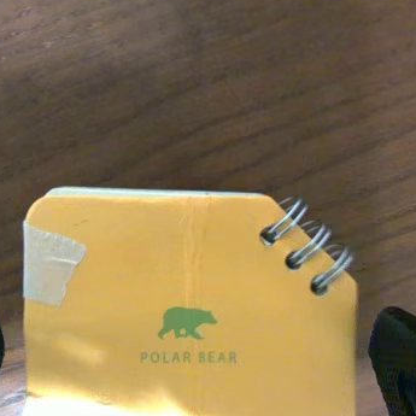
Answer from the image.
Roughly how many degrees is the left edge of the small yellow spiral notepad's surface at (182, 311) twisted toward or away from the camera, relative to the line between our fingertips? 0°
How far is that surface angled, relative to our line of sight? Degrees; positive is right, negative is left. 0
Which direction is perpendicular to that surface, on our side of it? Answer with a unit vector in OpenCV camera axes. (0.06, -0.01, -1.00)
